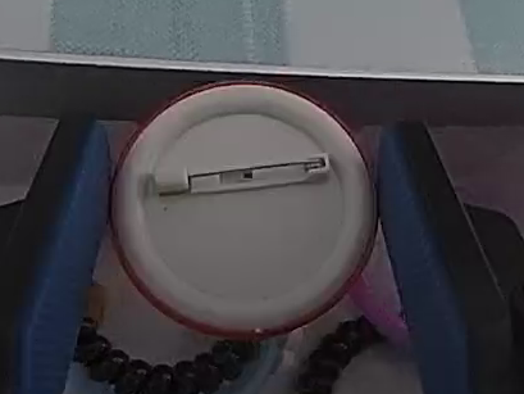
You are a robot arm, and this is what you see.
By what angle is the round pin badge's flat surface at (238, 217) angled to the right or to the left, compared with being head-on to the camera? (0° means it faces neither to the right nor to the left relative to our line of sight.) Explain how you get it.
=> Normal (right, down, forward): [0.04, -0.22, -0.98]
Result: 1° right
